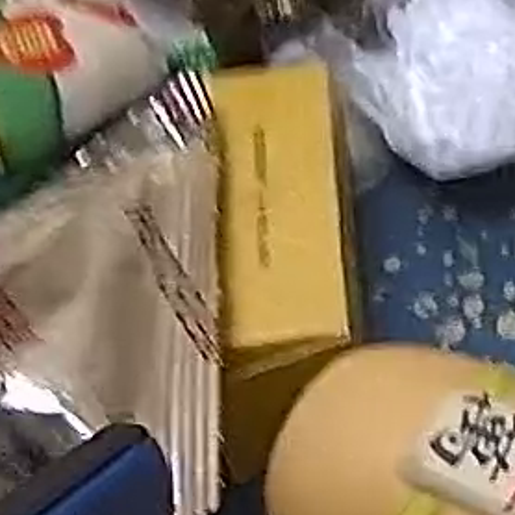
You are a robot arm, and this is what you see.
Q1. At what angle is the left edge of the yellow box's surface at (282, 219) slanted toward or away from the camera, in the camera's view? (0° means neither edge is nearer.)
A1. away by 6°

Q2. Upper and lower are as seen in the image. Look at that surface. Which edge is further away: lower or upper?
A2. upper

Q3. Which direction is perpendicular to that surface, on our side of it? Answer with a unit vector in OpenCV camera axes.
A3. [-0.10, -0.62, -0.78]

